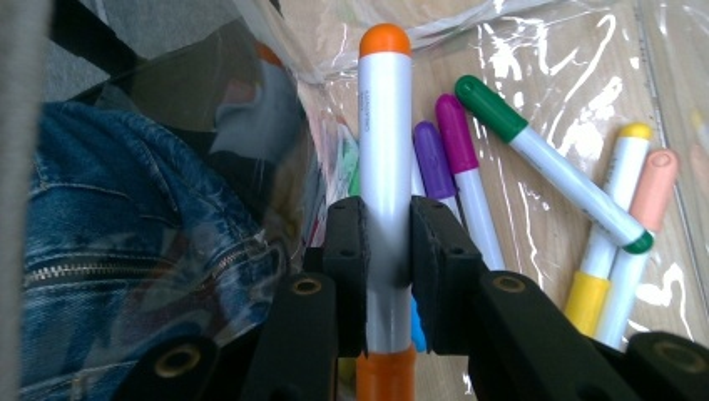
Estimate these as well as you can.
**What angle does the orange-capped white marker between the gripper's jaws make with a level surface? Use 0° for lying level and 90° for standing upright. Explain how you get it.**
Ends: upper (x=383, y=24); lower (x=392, y=363)
Axis, lower to upper (right, down, forward): (-0.02, -1.00, 0.03)
Up: (-0.12, 0.05, -0.99)
Result: 4°

